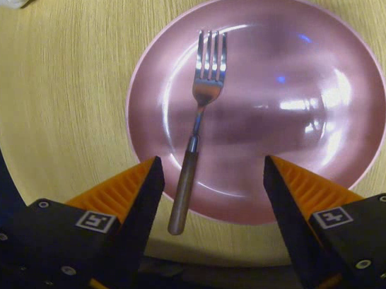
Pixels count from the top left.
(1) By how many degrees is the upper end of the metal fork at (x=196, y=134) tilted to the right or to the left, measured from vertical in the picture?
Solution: Right by 12 degrees.
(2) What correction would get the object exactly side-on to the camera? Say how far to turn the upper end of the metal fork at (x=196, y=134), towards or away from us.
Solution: Turn it away from us by 2 degrees.
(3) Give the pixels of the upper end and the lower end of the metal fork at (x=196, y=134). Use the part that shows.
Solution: (x=218, y=31) and (x=174, y=234)
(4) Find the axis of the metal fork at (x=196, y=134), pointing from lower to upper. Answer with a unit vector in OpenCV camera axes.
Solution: x=0.19, y=-0.98, z=-0.09
